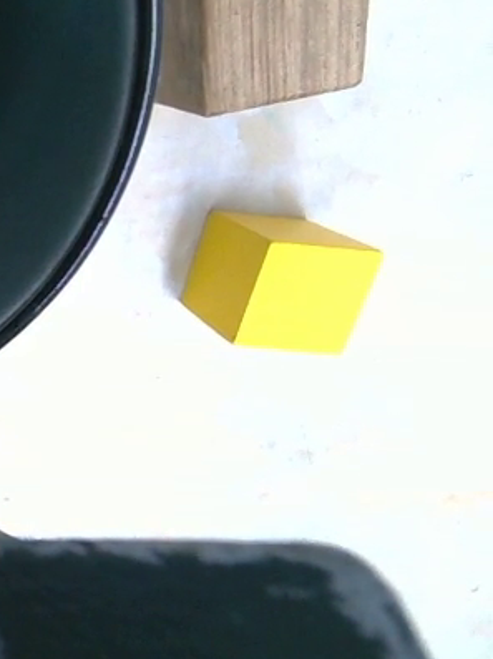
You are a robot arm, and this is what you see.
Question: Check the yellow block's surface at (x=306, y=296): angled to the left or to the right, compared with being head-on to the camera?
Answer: to the right

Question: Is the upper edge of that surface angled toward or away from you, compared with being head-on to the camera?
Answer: toward me

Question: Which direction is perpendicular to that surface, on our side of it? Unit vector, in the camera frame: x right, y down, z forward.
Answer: [0.47, 0.42, -0.78]

